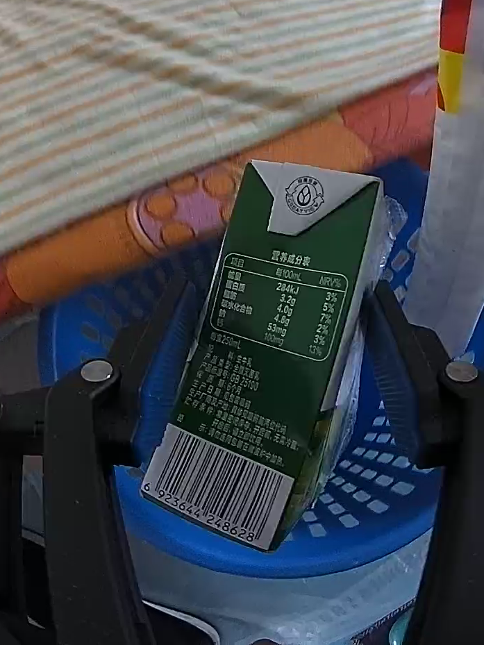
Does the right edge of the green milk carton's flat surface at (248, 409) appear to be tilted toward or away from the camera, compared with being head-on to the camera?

Toward the camera

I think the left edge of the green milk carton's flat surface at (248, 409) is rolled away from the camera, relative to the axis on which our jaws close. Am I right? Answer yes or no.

Yes

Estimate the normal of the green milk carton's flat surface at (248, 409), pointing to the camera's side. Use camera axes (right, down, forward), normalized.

[-0.37, -0.15, -0.92]

